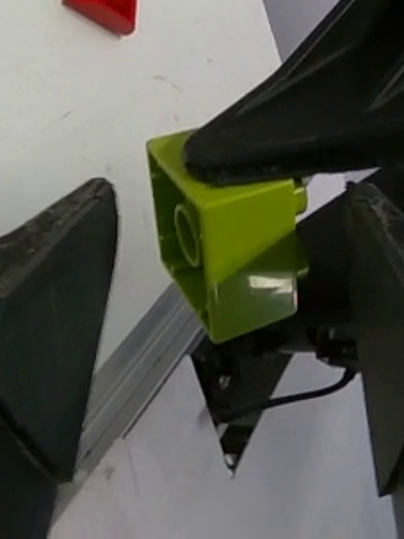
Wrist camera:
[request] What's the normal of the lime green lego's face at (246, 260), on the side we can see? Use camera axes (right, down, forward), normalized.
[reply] x=0.38, y=0.52, z=-0.77
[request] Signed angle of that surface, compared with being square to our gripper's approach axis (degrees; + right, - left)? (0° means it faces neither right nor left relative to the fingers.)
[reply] 29
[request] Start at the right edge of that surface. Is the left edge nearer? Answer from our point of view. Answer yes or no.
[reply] Yes.
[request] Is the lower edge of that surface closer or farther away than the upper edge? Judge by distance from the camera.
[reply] Farther away.
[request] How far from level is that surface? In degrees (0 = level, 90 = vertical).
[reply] 45 deg.
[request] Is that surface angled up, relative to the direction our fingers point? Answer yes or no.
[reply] Yes.
